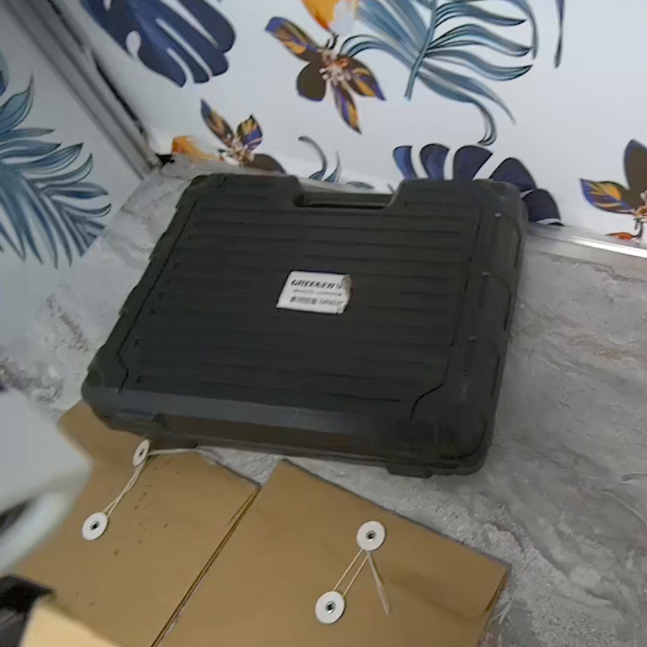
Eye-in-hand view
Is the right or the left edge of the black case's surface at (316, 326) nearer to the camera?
the right edge

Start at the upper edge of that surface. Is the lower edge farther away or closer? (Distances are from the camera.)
closer

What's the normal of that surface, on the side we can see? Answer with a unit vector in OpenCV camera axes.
(-0.35, -0.60, -0.71)

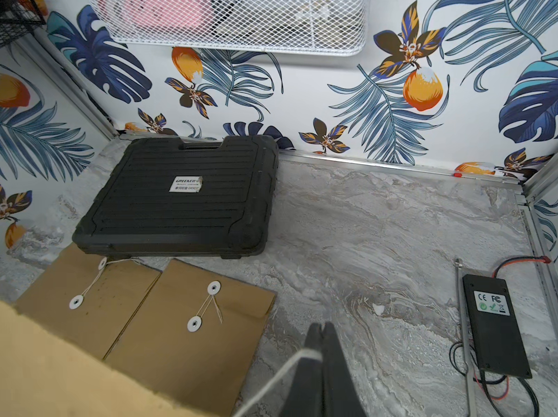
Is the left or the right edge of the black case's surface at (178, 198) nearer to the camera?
the right edge

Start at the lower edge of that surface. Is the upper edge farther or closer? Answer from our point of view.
farther

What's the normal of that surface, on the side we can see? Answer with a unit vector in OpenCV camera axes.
(-0.18, -0.55, -0.82)

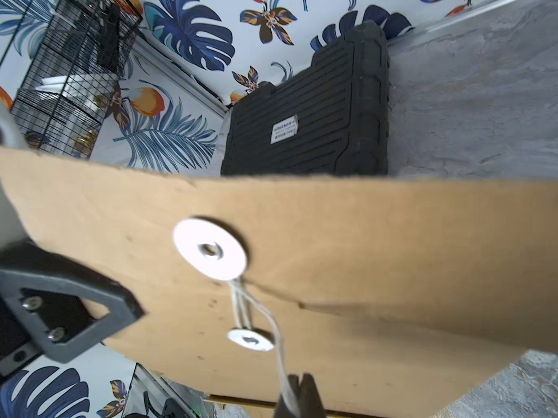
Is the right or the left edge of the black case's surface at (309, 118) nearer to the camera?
the right edge

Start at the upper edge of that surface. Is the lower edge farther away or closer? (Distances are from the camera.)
closer

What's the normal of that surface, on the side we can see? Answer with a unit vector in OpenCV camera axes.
(-0.67, -0.35, -0.66)

